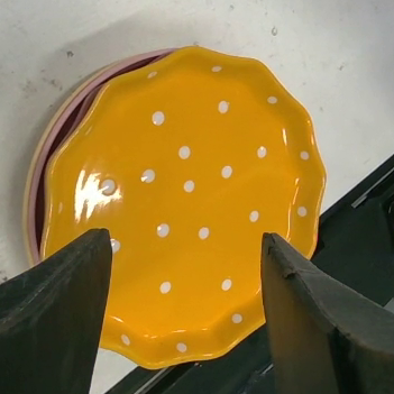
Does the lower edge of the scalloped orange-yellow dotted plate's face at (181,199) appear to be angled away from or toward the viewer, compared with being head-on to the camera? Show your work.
Normal (right, down, forward): x=0.51, y=0.21, z=-0.83
Result: Away.
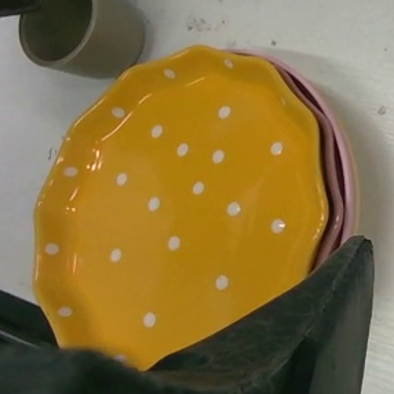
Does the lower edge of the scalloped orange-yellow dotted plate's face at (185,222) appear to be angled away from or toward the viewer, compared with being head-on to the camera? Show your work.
Normal (right, down, forward): x=-0.61, y=-0.19, z=-0.77
Result: Toward.
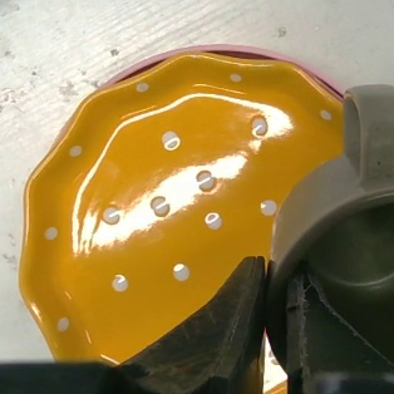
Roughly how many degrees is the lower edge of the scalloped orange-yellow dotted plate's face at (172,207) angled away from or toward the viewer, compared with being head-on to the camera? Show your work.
Normal (right, down, forward): x=-0.12, y=0.10, z=-0.99
Result: Away by 7°.
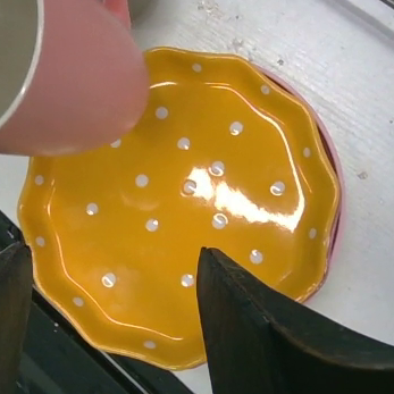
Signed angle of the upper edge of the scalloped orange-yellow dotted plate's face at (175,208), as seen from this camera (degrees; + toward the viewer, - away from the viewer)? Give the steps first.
Normal (right, down, forward): x=-0.13, y=-0.09, z=-0.99
Result: -4
